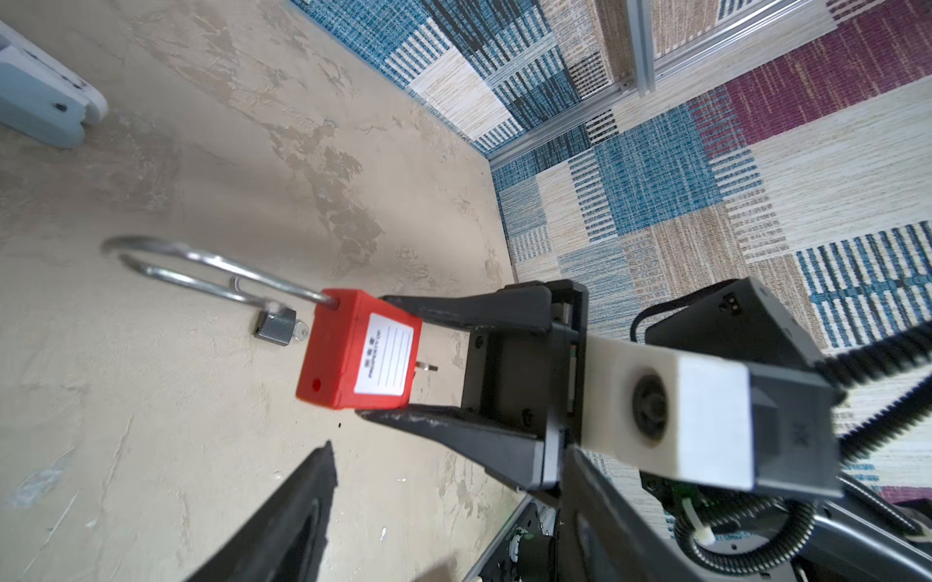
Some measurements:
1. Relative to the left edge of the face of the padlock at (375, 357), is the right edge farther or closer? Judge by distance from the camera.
Farther
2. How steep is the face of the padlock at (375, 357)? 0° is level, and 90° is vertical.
16°
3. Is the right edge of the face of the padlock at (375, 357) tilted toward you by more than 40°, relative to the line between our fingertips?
Nope
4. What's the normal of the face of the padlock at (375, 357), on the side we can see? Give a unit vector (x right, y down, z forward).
(0.89, 0.03, -0.45)
